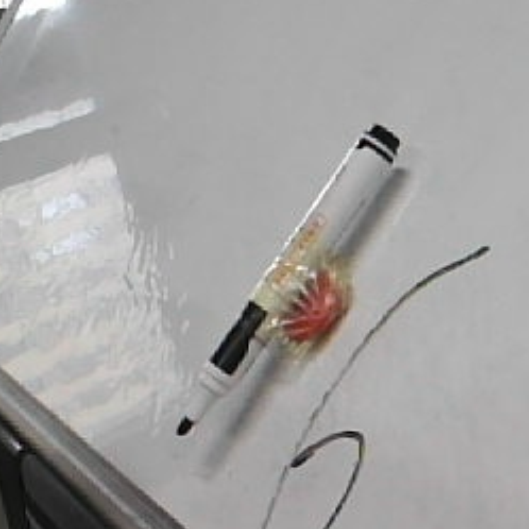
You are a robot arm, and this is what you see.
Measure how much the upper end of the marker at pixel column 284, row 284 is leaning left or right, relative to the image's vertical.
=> 35 degrees right
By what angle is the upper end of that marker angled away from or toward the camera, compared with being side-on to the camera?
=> 1 degree toward
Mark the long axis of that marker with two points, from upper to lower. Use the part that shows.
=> column 392, row 132 and column 178, row 433
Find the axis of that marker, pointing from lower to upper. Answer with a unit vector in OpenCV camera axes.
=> x=0.58, y=-0.81, z=-0.02
